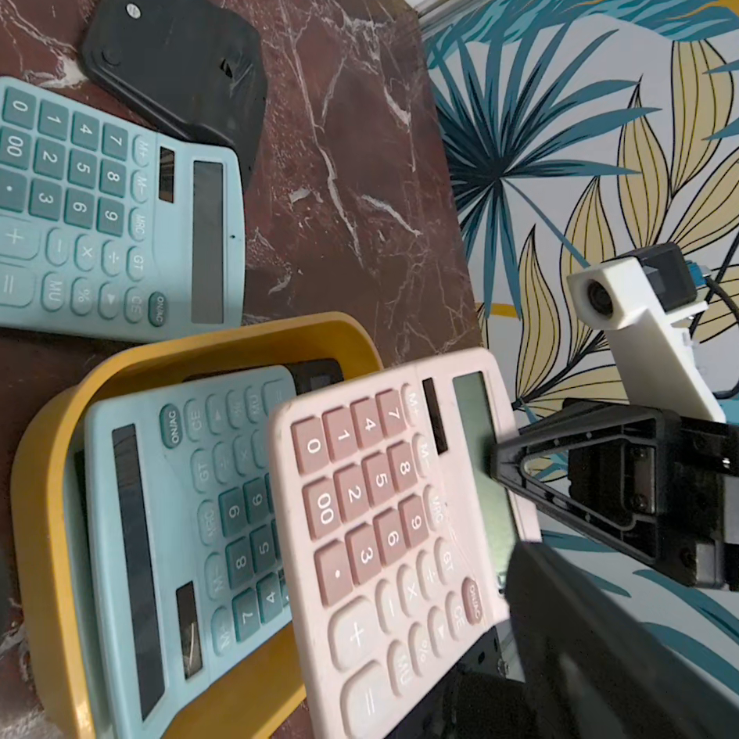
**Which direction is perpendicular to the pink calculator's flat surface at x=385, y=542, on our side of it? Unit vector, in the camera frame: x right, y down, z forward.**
x=0.75, y=-0.11, z=-0.65

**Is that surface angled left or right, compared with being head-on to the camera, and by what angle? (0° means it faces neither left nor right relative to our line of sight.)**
Right by 50°

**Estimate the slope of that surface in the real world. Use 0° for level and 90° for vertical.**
10°

